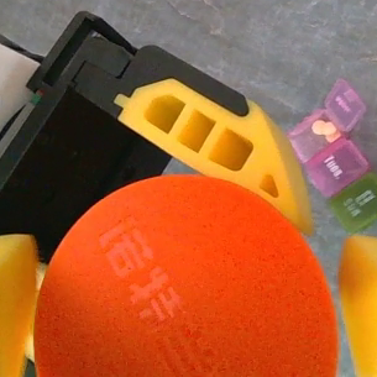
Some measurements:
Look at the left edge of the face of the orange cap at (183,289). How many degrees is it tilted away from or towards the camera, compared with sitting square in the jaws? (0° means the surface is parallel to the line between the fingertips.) Away from the camera by 3°
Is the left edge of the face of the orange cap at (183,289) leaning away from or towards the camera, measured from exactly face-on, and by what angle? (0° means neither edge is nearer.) Away from the camera by 3°
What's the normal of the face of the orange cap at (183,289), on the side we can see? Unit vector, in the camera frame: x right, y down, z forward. (-0.05, -0.03, -1.00)
